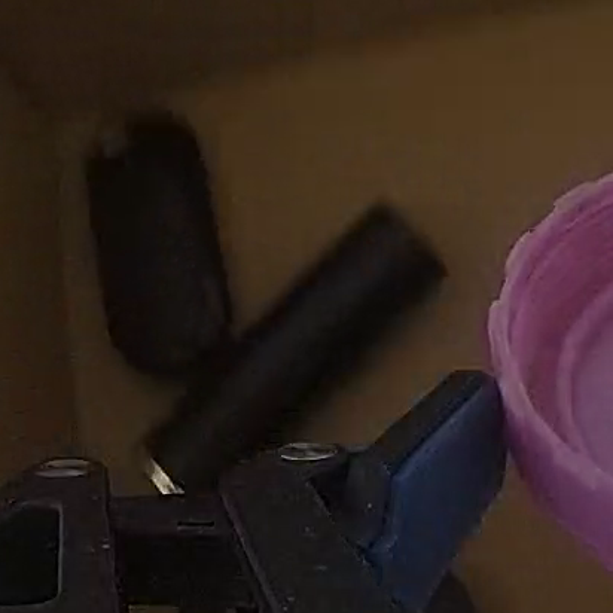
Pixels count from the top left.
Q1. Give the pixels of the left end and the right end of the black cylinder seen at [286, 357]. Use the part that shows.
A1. [157, 482] and [418, 233]

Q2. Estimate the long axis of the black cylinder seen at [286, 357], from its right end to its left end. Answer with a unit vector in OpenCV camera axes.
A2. x=-0.74, y=0.67, z=-0.03

